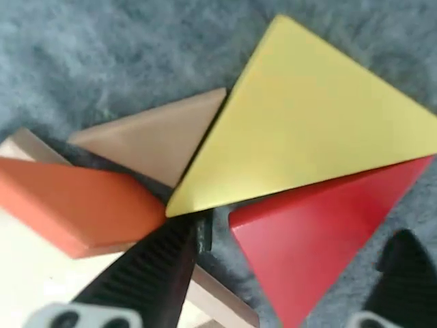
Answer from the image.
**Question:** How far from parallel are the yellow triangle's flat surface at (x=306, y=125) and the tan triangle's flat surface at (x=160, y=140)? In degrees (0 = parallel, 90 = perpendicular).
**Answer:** 1 degree

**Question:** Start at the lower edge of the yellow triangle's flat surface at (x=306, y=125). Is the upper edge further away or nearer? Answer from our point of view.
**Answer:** Nearer

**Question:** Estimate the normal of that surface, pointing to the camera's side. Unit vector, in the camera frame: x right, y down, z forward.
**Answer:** [0.02, 0.50, -0.87]

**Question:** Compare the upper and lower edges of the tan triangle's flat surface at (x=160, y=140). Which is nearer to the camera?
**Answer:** Upper

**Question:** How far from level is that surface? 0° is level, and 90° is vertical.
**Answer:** 3 degrees

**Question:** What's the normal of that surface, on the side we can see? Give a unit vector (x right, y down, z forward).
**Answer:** [0.03, 0.51, -0.86]

